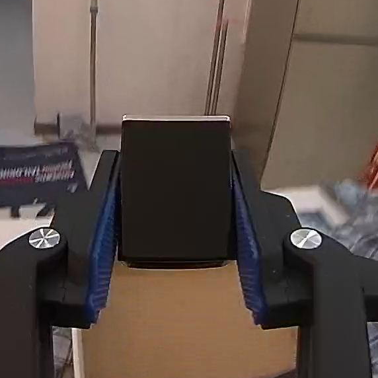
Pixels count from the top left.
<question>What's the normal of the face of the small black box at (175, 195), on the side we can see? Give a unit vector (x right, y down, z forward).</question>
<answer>(0.06, -0.21, -0.98)</answer>
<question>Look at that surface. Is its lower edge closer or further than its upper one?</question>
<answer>closer</answer>
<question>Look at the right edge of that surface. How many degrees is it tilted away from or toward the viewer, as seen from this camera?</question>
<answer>away by 2 degrees</answer>
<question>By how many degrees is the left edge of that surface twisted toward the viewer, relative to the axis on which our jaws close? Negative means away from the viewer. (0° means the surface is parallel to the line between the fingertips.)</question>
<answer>1</answer>
